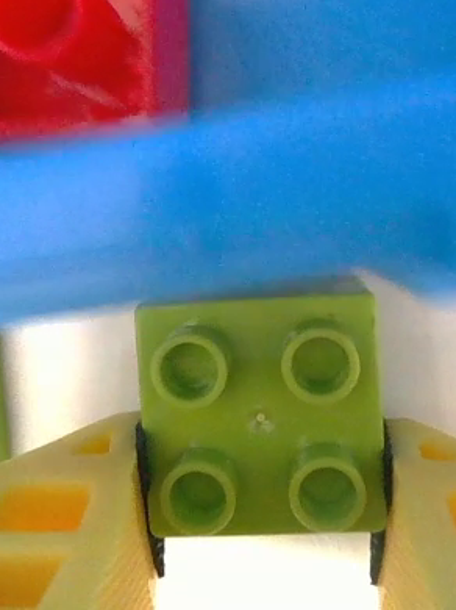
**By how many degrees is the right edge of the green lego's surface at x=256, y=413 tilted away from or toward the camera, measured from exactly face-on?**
3° toward

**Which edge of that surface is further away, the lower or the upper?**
lower

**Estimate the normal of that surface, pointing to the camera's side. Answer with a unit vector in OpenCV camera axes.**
[-0.09, 0.13, -0.99]

